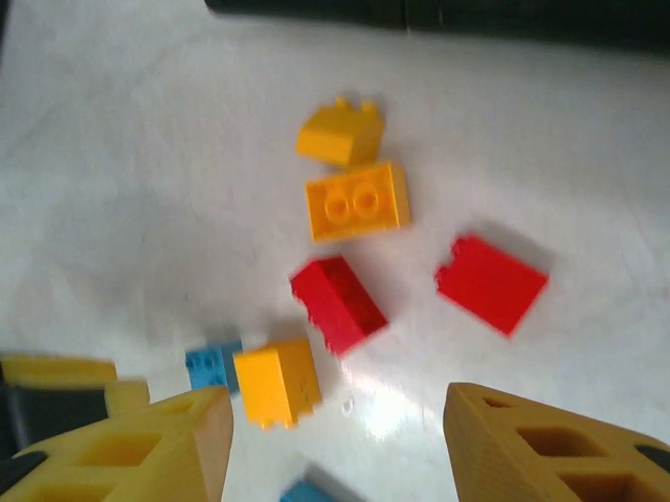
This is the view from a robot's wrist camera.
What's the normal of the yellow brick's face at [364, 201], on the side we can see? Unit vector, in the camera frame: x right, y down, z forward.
(-0.43, 0.05, -0.90)
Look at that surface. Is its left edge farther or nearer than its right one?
farther
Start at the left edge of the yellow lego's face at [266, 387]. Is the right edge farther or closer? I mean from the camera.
closer
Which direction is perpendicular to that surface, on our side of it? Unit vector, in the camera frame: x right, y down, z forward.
(-0.45, 0.03, -0.89)
